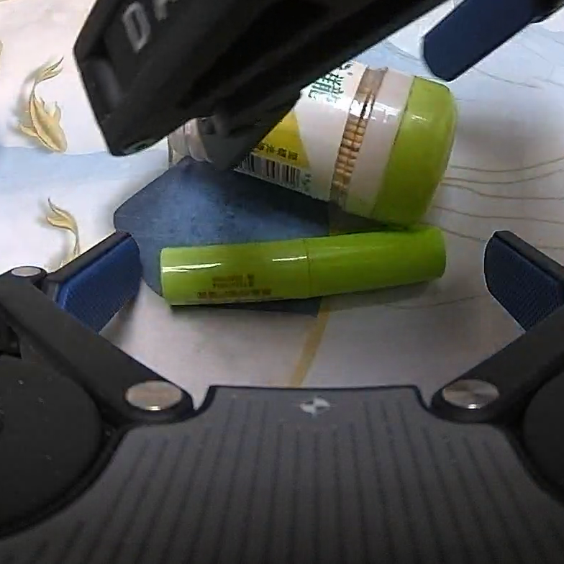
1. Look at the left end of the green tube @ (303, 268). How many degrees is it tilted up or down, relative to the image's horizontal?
down by 6 deg
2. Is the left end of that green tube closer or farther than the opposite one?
closer
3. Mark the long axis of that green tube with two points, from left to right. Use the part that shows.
(161, 279) and (445, 250)
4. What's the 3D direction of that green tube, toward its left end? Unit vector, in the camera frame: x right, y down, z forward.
[-0.99, 0.10, -0.11]
